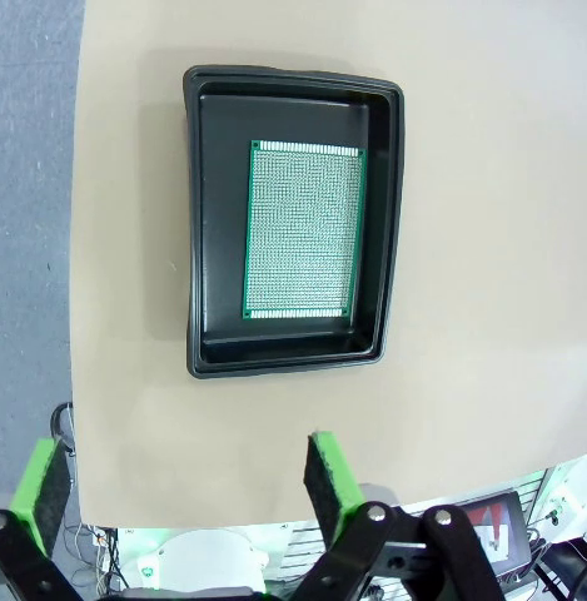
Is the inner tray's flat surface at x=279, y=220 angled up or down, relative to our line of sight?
down
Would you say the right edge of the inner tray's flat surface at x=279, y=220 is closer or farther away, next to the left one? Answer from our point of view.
farther away
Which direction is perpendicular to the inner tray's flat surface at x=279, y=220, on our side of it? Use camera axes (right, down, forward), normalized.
[0.31, 0.34, -0.89]
